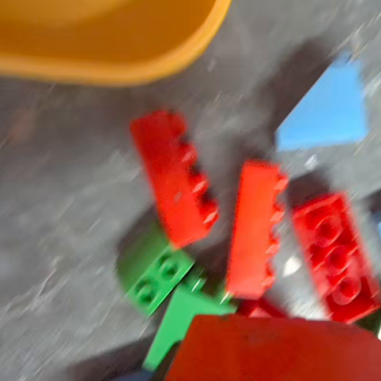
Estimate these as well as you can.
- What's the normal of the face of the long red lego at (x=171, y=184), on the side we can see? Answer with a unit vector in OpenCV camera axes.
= [-0.14, 0.11, -0.98]
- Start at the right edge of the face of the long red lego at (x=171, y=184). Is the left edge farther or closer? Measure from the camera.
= Farther.
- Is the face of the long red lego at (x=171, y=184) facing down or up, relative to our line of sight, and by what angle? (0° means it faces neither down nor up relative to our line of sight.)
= 6° down.
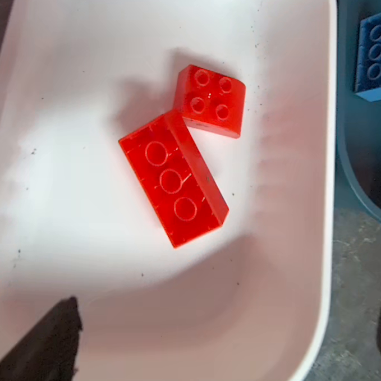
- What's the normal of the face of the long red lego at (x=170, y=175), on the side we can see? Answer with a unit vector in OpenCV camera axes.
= [-0.10, -0.01, -1.00]
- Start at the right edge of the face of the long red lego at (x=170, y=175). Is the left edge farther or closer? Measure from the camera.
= Farther.
